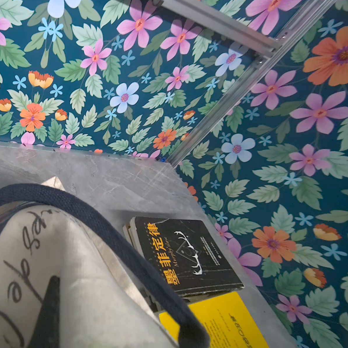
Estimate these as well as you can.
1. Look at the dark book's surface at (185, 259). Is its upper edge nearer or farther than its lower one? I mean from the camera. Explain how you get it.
Normal (right, down, forward): [0.56, -0.63, -0.54]
Result: Farther
